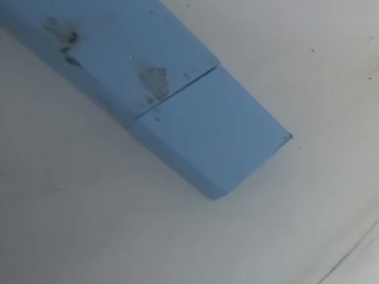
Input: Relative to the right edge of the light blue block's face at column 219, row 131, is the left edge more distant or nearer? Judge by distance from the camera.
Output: nearer
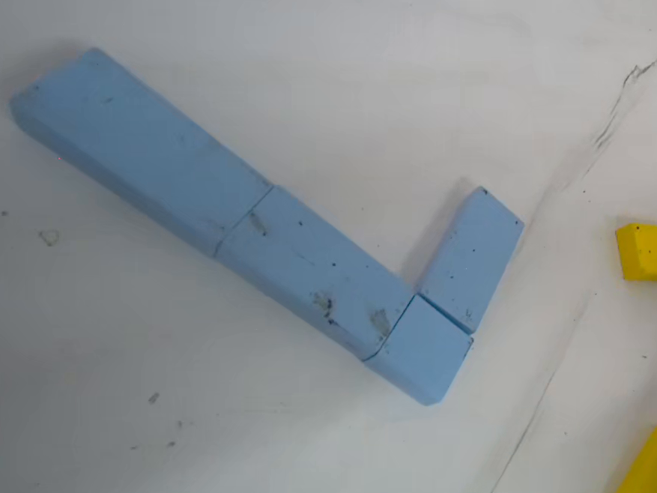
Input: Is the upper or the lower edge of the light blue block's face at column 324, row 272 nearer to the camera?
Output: lower
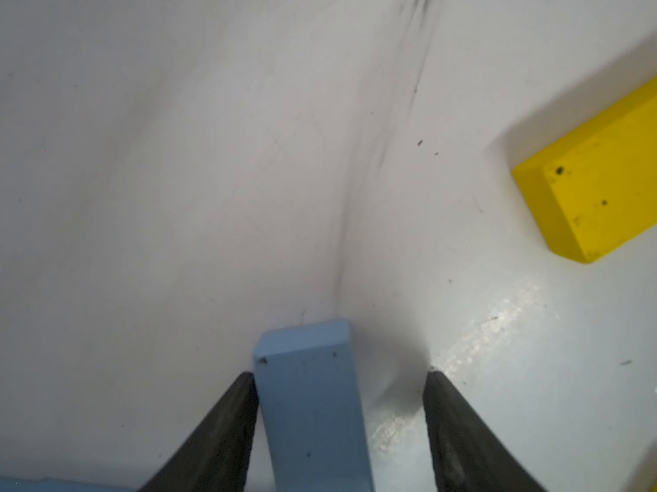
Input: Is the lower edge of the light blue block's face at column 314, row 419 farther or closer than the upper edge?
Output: farther
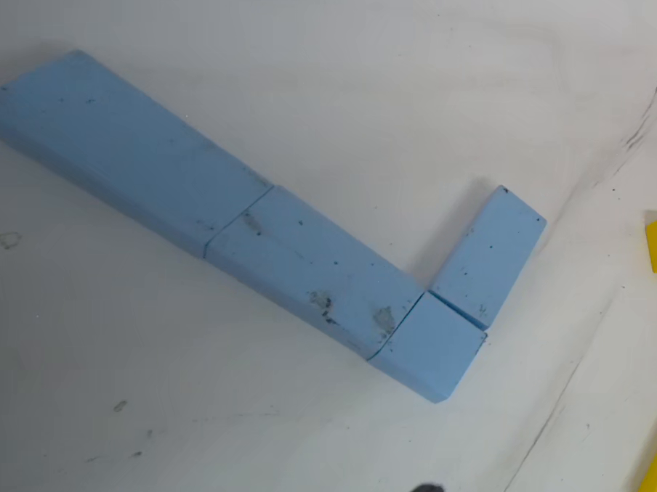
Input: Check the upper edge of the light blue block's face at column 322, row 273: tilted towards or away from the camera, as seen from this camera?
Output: away
